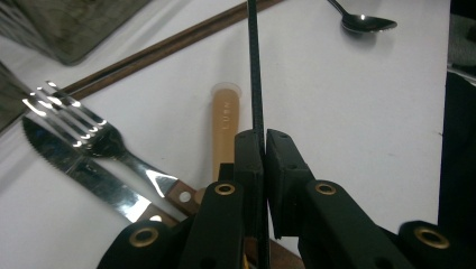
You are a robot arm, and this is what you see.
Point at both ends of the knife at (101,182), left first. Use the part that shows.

(15,124) and (172,230)

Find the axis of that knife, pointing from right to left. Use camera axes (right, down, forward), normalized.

[-0.86, -0.45, 0.24]

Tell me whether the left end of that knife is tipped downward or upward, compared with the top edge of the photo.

upward

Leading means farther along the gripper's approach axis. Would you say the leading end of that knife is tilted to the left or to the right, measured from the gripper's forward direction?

to the left

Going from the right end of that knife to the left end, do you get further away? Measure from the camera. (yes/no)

yes

